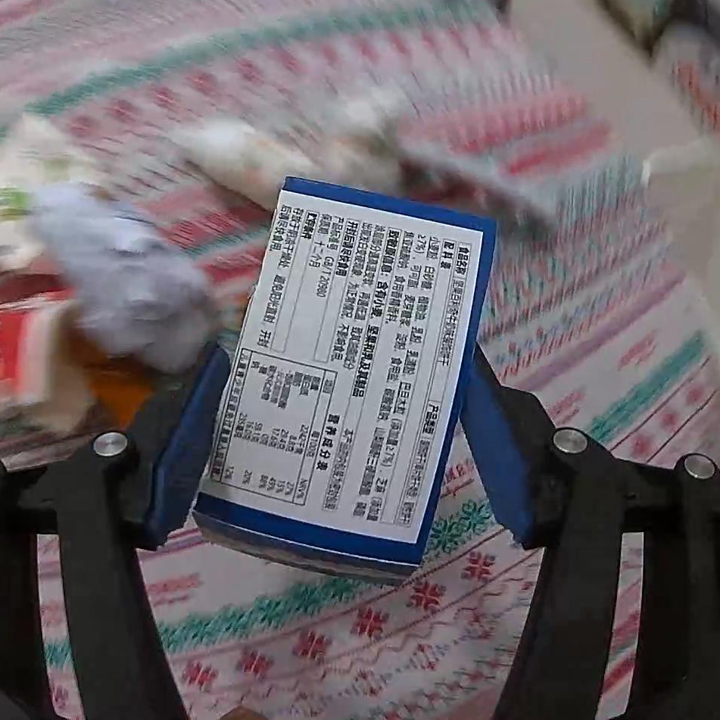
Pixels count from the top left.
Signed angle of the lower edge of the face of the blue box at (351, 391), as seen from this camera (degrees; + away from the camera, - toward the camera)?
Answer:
-4
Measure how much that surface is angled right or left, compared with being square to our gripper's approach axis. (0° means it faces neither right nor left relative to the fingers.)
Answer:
Left by 6 degrees
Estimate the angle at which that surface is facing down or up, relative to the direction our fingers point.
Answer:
Up by 38 degrees
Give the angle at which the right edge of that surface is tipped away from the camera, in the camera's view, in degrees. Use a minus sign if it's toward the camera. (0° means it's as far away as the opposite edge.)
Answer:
-2
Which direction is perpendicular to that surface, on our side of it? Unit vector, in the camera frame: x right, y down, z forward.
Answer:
[-0.02, -0.13, -0.99]
